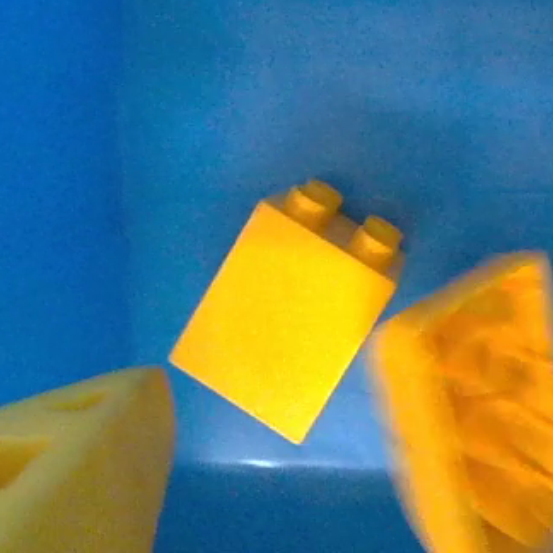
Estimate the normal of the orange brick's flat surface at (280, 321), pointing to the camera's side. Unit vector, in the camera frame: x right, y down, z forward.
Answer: [-0.17, 0.20, -0.96]
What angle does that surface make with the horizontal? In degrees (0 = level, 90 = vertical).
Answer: 3 degrees
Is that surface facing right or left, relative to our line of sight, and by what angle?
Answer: Left by 10 degrees
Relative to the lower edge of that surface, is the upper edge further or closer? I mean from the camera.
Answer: Closer
